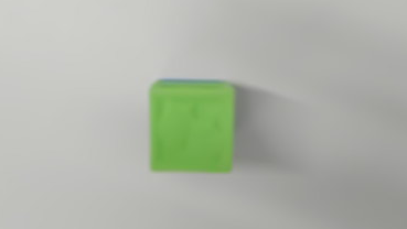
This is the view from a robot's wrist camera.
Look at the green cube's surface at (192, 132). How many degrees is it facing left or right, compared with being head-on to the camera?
right by 1°

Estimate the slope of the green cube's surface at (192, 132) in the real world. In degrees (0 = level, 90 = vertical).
2°

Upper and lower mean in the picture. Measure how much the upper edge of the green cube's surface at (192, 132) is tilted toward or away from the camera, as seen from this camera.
toward by 9°

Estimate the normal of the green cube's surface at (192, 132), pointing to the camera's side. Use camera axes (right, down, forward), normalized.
(0.04, 0.12, -0.99)

